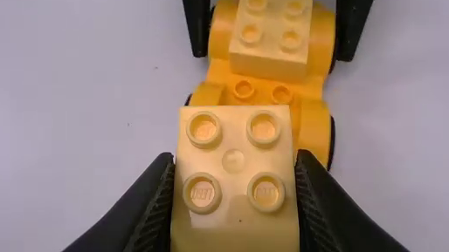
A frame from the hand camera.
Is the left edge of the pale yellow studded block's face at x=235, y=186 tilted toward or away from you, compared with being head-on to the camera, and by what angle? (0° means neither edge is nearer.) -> away from me by 4 degrees
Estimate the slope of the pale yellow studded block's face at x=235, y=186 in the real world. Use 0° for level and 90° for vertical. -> 2 degrees
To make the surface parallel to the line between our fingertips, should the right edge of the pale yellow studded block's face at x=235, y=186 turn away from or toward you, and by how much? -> turn it away from me by 3 degrees
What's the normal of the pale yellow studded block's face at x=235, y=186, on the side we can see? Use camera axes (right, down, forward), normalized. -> x=-0.09, y=-0.29, z=-0.95
